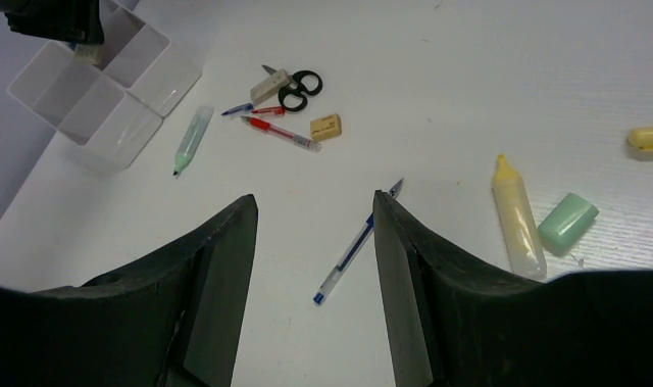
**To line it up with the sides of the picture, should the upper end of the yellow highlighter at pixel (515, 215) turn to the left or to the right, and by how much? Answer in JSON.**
{"turn": "right", "degrees": 15}

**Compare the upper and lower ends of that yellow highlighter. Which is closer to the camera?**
Lower.

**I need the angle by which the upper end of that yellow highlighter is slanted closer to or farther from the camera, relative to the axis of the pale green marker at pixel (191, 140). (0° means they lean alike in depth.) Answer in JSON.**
{"direction": "none", "degrees": 0}

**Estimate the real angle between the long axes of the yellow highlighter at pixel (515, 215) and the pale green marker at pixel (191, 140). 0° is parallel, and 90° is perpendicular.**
20 degrees.

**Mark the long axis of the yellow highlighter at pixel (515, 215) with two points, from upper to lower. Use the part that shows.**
(498, 155) and (532, 280)

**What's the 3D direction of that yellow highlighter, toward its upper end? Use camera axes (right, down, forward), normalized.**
x=-0.03, y=-0.91, z=0.41

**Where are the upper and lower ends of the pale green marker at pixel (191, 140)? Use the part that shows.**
(208, 105) and (174, 176)

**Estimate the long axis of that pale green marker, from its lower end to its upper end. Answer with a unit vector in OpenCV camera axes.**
x=0.29, y=-0.92, z=0.27

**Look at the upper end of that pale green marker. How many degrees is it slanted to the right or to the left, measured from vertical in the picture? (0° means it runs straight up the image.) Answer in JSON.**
{"direction": "right", "degrees": 25}

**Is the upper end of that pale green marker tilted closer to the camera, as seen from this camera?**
No.

